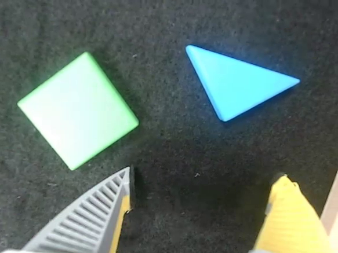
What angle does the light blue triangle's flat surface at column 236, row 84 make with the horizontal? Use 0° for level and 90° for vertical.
1°.
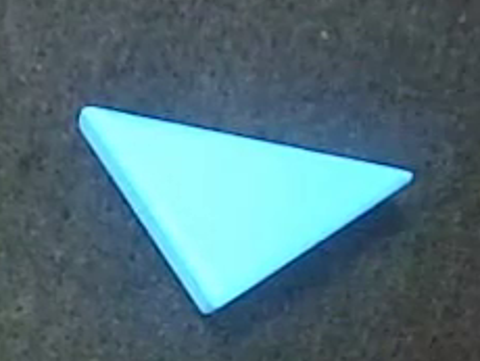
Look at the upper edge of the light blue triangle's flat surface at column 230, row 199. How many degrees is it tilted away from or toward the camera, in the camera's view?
Away by 14°.
